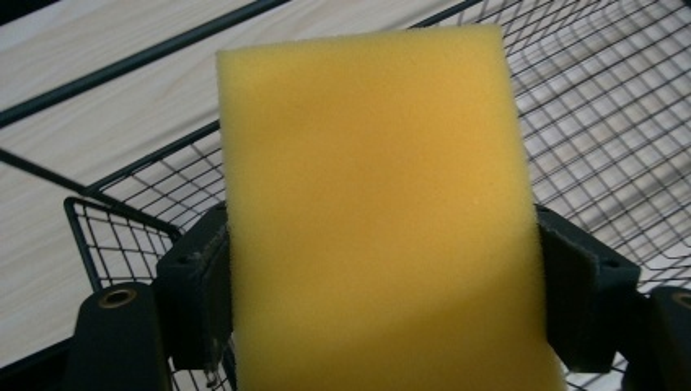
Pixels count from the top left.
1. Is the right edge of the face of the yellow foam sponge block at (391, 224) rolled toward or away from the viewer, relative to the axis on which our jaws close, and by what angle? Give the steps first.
Normal (right, down, forward): [0.04, -0.09, -1.00]
Line between the fingertips: [1.00, 0.00, 0.00]
Result: 2 degrees away from the viewer
